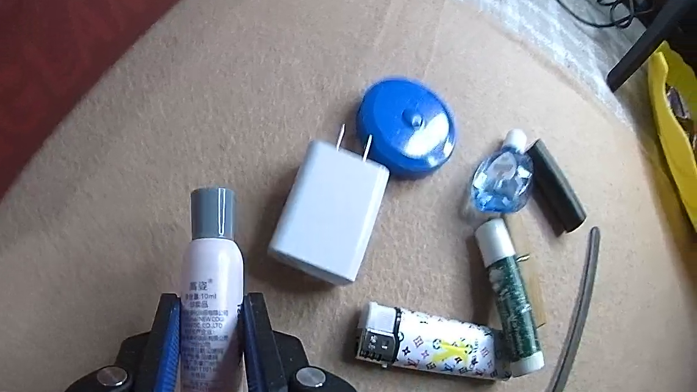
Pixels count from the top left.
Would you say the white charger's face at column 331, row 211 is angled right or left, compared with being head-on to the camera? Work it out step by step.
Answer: Normal (right, down, forward): [0.24, -0.29, -0.92]
Result: Right.
